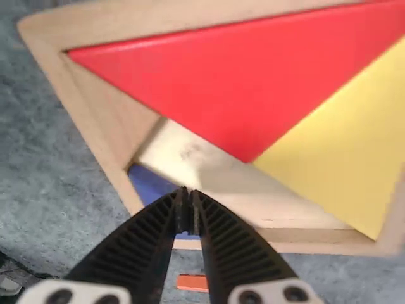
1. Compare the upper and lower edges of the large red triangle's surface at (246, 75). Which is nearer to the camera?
the upper edge
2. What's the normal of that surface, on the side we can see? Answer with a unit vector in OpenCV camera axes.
[-0.16, 0.66, -0.74]
